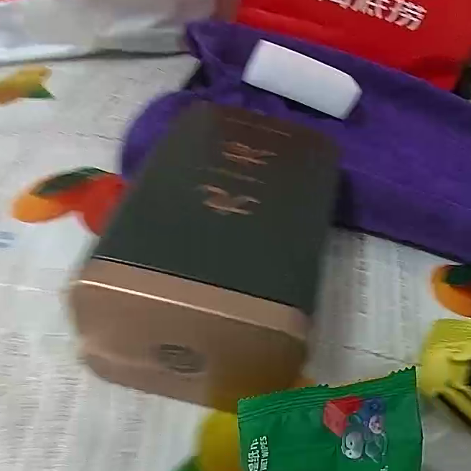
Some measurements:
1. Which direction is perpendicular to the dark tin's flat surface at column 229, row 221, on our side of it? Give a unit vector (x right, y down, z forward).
(0.16, -0.69, -0.70)
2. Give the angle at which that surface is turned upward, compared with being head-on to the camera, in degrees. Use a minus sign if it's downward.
46
